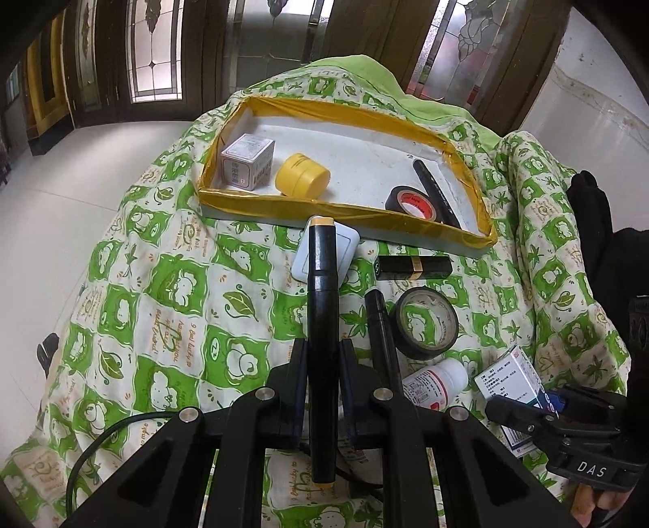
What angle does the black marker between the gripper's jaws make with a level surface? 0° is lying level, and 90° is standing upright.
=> 16 degrees.
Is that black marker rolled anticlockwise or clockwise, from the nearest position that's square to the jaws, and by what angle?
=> 1 degree anticlockwise.
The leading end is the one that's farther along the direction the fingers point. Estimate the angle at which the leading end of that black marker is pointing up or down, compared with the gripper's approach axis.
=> 63 degrees up.
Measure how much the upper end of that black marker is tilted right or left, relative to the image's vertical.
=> 1 degree left.
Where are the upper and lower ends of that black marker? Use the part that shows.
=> (321, 216) and (324, 485)
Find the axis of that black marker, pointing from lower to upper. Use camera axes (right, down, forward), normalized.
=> x=-0.01, y=-0.97, z=0.26
